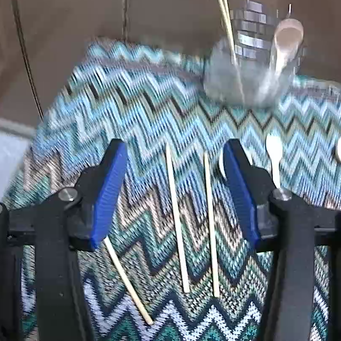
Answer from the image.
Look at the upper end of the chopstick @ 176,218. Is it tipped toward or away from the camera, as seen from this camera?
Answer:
Away
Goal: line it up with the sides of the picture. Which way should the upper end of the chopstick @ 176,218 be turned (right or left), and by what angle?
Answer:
Turn it 8 degrees right
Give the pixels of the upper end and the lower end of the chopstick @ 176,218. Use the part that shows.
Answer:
166,142 and 187,293
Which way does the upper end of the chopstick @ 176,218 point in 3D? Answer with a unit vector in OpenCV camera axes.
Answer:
(-0.11, -0.87, 0.47)
